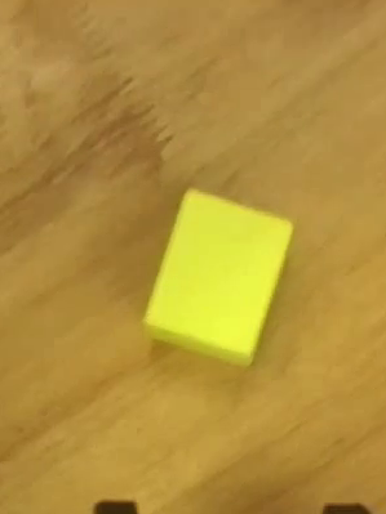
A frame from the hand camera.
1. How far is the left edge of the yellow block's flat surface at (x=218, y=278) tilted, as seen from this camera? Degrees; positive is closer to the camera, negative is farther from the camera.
7
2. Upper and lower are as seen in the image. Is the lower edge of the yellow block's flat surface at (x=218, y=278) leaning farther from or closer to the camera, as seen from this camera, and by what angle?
8° closer
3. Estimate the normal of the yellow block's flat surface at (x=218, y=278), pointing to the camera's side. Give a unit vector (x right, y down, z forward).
[0.10, -0.16, -0.98]
